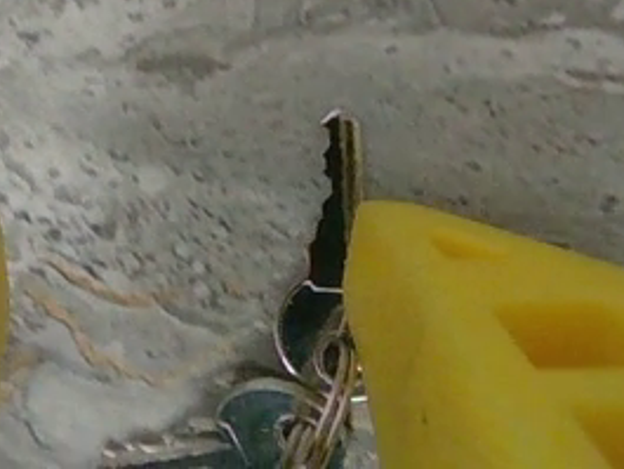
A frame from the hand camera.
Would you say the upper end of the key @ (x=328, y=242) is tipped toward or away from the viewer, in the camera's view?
toward
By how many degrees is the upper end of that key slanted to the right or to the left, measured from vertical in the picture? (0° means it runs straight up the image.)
right by 15°
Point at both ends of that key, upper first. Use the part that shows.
(x=360, y=117) and (x=292, y=376)
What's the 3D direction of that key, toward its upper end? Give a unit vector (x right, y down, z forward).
(0.25, -0.87, -0.42)
